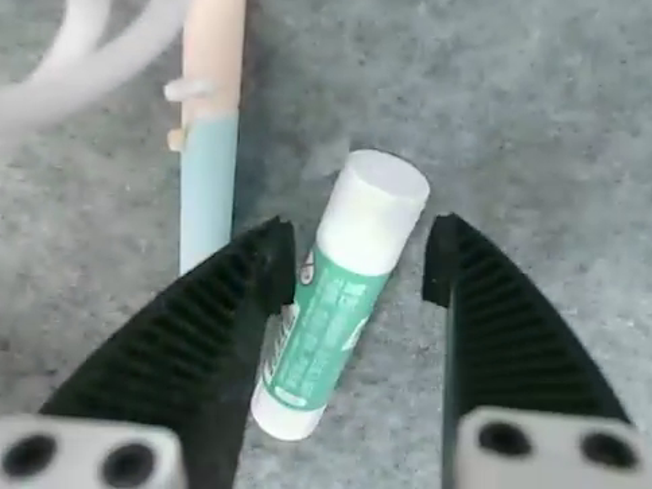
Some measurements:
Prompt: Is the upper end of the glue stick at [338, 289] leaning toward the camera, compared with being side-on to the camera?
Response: yes

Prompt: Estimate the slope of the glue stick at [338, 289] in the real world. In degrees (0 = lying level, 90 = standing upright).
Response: 2 deg

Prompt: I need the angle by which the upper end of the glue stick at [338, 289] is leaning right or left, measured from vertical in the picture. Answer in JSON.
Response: {"direction": "right", "degrees": 24}

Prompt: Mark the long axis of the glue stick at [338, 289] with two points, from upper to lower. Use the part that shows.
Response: [397, 156] and [274, 437]

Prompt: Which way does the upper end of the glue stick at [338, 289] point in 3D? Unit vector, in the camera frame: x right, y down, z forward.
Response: [0.32, -0.79, -0.53]

